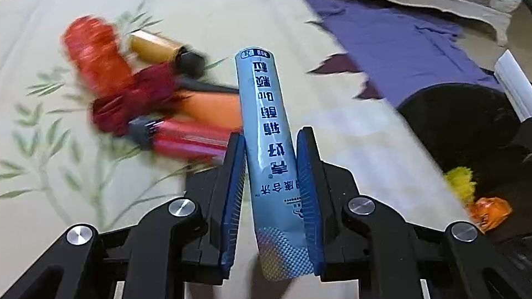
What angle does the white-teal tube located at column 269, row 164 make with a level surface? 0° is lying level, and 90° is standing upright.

16°

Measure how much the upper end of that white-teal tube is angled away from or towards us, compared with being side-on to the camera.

Away from us by 21°

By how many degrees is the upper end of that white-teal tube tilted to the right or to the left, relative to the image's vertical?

To the left by 7°

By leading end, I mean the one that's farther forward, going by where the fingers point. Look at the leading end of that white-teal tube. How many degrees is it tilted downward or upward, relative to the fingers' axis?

Upward by 39°

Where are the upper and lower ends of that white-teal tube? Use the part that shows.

column 256, row 47 and column 284, row 279

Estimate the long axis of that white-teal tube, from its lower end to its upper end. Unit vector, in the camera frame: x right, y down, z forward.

[-0.11, -0.93, 0.35]

